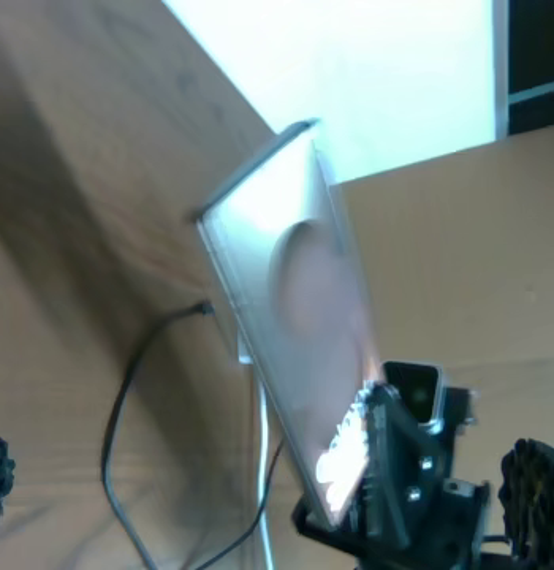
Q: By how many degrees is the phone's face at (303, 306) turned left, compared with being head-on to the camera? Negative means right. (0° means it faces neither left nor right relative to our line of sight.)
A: -58
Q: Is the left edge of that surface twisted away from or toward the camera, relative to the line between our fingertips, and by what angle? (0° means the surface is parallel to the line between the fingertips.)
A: Toward the camera by 53°.
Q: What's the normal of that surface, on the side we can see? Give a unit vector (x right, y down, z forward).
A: (0.82, 0.06, -0.57)
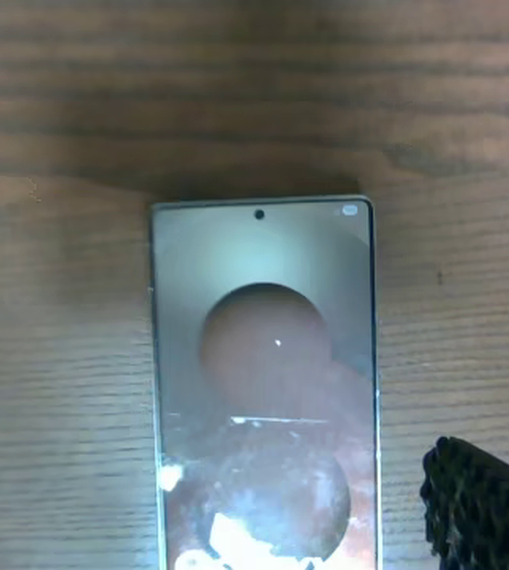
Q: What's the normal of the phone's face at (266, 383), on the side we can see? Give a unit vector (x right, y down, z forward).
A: (0.06, 0.03, -1.00)
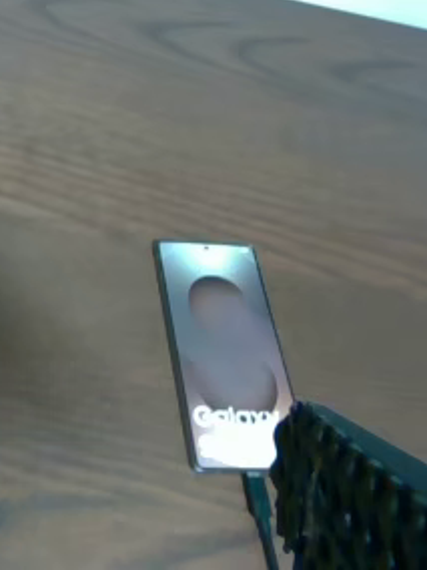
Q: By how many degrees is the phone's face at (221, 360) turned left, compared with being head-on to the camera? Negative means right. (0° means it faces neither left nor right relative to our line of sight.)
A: -29
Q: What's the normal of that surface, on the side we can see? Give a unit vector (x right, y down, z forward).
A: (0.43, -0.46, -0.77)
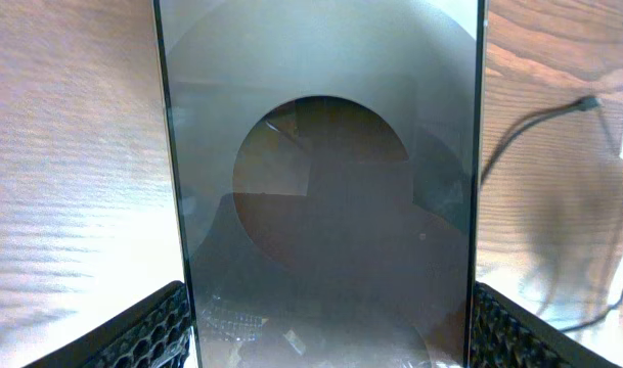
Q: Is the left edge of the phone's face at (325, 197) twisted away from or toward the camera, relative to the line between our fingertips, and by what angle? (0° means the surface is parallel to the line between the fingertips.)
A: 0°.
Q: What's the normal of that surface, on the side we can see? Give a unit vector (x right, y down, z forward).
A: (-0.05, 0.18, -0.98)
